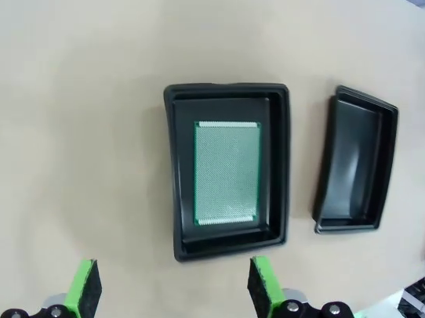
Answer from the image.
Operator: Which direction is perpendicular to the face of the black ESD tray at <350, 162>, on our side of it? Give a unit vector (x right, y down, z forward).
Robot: [0.26, 0.14, -0.96]
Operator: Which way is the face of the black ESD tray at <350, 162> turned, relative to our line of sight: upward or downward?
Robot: downward
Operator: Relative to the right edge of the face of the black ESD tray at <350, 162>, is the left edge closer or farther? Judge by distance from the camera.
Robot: closer
